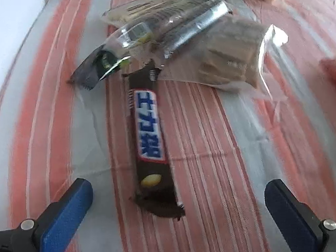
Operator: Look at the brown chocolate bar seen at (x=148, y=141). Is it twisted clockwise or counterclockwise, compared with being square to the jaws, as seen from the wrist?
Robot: Counterclockwise
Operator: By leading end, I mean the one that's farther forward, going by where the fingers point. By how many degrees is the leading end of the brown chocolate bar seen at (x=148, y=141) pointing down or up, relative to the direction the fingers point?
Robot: 47° up
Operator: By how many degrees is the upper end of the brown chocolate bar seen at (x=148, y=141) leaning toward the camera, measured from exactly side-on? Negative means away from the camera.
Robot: -27
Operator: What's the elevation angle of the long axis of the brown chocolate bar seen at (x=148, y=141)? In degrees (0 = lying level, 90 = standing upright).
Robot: 2°
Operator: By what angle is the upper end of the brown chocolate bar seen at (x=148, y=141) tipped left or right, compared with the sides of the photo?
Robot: 6° left
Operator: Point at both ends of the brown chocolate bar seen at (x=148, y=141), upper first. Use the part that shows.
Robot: (x=141, y=61) and (x=158, y=221)
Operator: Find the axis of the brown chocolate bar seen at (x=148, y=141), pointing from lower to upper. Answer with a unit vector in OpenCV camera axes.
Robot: [-0.14, -0.88, 0.45]
